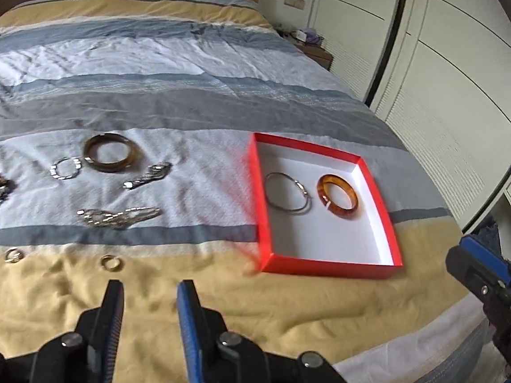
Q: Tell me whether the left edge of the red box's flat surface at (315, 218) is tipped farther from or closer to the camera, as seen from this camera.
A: Closer
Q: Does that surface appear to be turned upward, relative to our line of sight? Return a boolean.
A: True
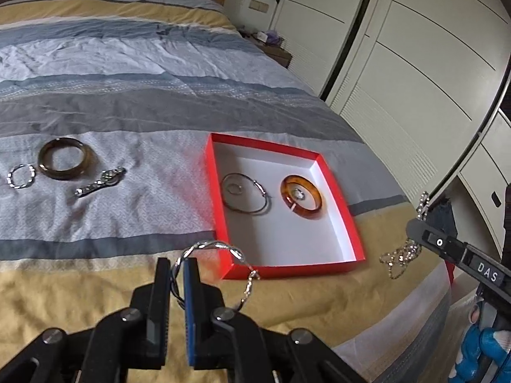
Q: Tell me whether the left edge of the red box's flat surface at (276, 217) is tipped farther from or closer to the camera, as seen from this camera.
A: Closer
